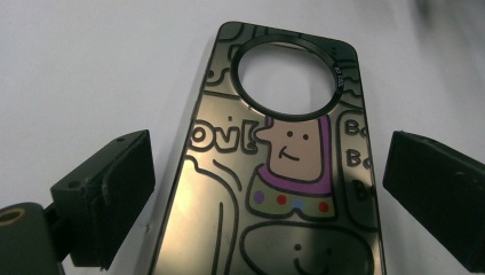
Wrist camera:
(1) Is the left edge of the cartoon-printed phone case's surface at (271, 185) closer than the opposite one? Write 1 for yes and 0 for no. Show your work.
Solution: Normal (right, down, forward): (0.09, -0.48, -0.87)
Result: 1
